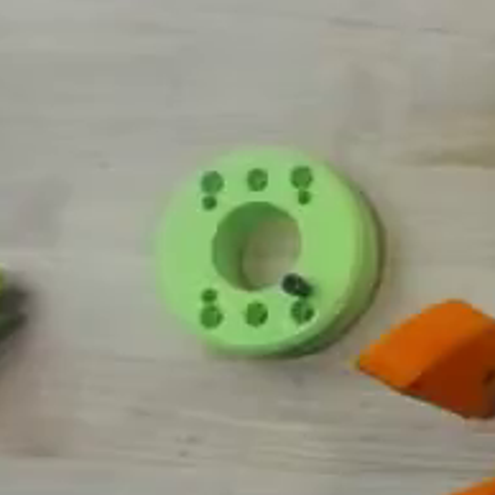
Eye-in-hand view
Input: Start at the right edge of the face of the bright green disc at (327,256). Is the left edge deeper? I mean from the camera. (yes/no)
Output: Yes
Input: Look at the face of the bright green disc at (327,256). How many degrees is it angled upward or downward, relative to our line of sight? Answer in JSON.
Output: {"direction": "up", "degrees": 17}
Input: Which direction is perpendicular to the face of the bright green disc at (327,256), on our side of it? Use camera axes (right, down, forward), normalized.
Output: x=-0.48, y=-0.27, z=-0.84
